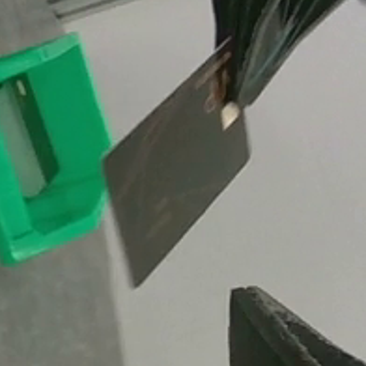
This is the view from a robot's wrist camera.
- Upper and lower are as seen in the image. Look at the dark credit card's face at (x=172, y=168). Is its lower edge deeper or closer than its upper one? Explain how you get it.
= Normal (right, down, forward): [0.79, 0.13, -0.60]
Result: Deeper
